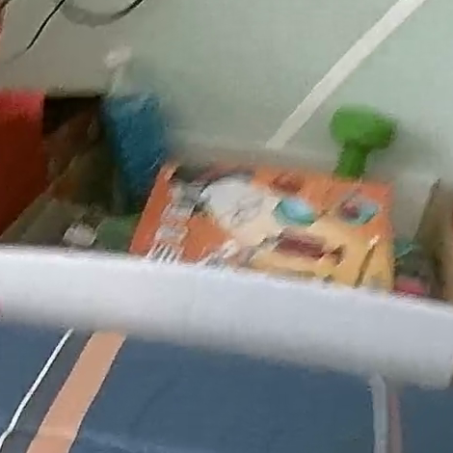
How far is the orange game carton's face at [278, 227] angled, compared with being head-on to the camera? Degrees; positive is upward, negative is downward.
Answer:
47
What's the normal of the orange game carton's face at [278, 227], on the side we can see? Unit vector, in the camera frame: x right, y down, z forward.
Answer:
[0.00, -0.74, -0.68]
